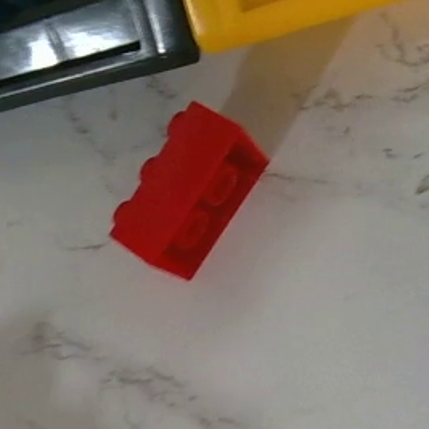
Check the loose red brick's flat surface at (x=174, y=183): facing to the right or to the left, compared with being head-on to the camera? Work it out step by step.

Normal (right, down, forward): [-0.34, -0.25, -0.91]
Result: Left

